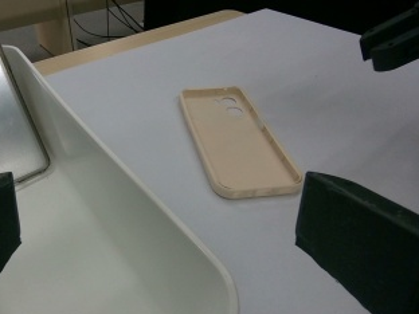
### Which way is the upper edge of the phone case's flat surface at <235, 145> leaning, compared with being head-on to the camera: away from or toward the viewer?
Away.

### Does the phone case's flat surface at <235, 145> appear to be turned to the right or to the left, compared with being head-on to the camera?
Right.

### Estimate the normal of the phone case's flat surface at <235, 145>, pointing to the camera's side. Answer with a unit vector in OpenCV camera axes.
x=0.16, y=-0.74, z=-0.65

